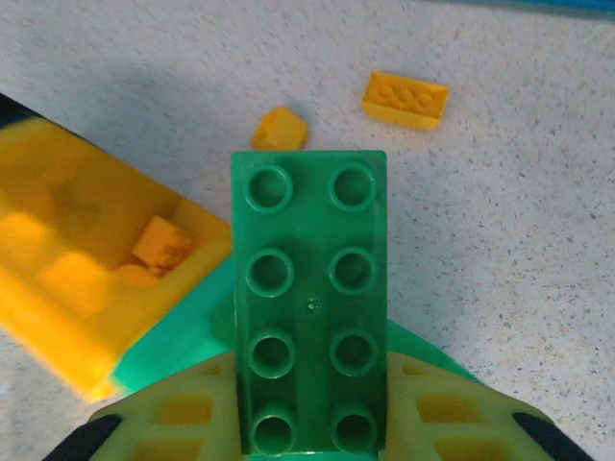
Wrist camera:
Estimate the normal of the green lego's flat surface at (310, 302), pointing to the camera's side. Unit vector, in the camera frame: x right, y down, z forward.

(0.01, 0.06, -1.00)

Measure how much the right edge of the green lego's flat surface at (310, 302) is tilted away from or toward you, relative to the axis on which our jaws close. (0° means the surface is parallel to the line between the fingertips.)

Away by 1°.

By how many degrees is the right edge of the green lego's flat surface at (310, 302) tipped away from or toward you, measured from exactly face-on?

Away by 1°.

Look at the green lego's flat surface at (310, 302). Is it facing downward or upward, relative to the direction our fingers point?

Up.

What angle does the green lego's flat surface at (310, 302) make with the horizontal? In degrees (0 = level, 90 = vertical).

21°.

